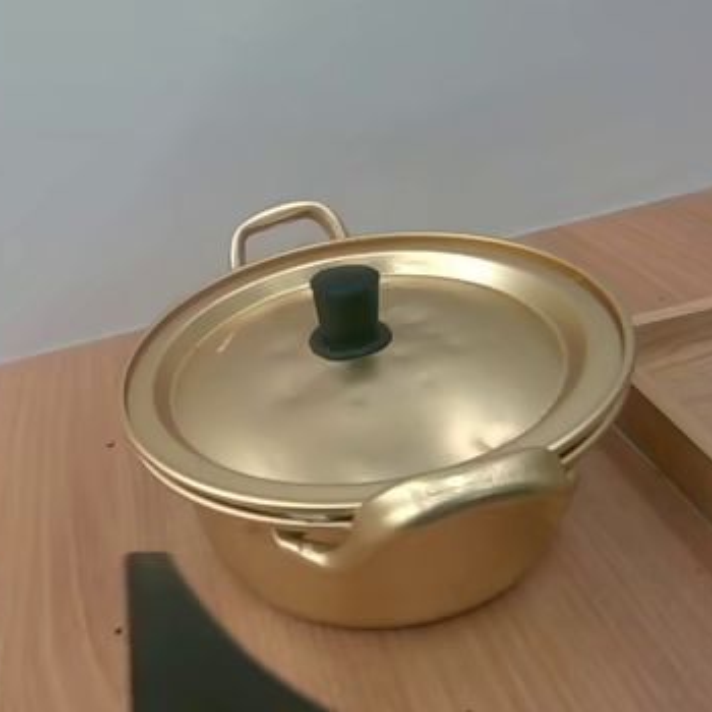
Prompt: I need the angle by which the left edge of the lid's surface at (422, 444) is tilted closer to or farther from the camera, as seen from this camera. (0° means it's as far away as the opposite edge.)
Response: Farther from the camera by 6°.

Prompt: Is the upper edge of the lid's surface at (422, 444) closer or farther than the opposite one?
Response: Farther.

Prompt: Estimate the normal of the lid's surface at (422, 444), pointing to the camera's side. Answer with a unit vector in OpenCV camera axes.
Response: x=-0.13, y=-0.83, z=-0.54

